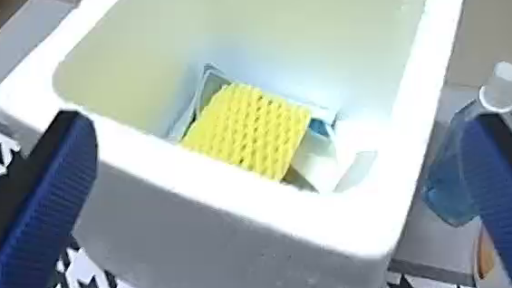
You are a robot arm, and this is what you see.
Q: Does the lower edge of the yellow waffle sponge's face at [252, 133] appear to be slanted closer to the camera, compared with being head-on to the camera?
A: Yes
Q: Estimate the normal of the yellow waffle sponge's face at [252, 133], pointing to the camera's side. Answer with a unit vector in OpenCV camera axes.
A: (0.06, -0.61, -0.79)
